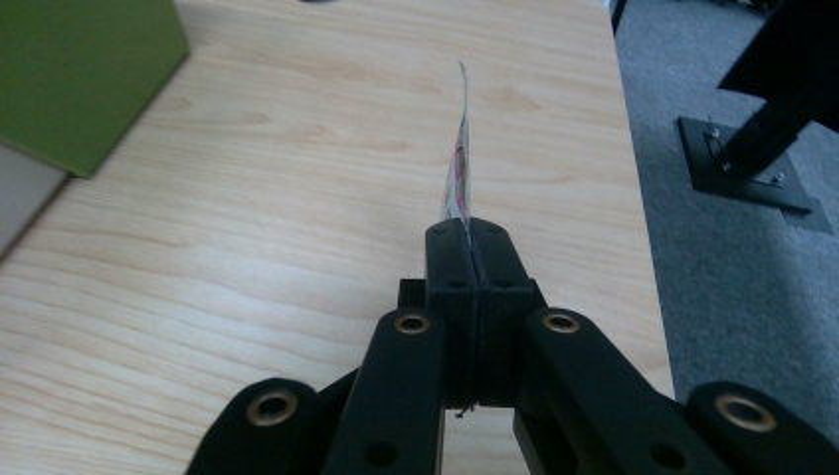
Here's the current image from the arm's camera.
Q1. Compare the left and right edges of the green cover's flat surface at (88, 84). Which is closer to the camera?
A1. the left edge

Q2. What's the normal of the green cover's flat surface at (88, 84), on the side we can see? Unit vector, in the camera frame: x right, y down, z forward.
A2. (0.99, 0.15, 0.00)

